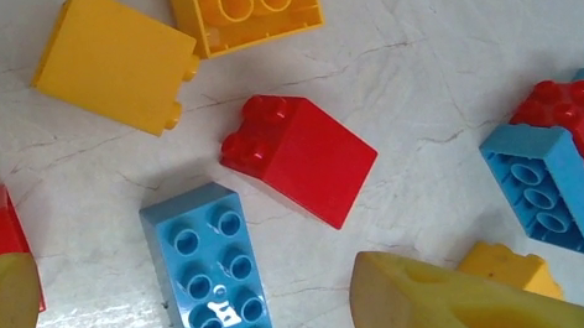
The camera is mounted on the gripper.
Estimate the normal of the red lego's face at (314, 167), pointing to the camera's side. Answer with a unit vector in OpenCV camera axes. [0.54, 0.14, -0.83]
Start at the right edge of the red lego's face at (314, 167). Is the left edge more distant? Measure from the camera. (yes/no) No
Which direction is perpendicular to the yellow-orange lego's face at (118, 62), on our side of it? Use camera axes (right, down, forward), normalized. [0.54, 0.16, -0.83]
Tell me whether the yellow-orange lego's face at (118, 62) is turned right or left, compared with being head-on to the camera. Right
